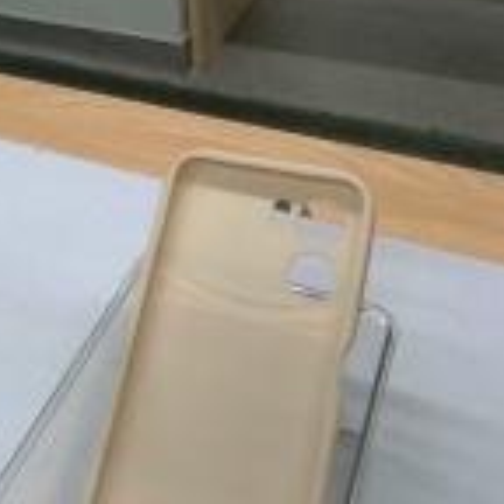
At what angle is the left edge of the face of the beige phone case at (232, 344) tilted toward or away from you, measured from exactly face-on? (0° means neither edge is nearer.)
away by 8 deg
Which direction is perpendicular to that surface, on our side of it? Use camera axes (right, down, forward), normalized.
(-0.11, -0.24, -0.96)
